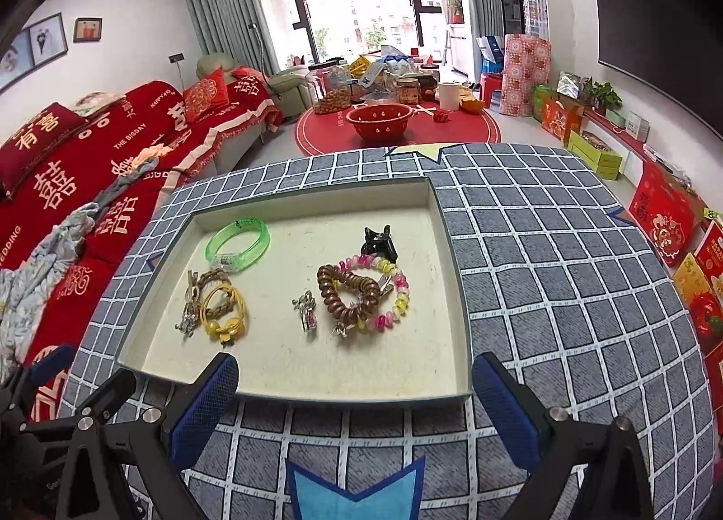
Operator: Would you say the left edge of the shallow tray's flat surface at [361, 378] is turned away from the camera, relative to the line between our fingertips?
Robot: Yes.
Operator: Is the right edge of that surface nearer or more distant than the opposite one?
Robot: Nearer.
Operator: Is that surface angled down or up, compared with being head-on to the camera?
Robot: Up.
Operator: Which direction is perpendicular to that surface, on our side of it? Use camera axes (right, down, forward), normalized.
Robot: (-0.14, -0.67, -0.73)
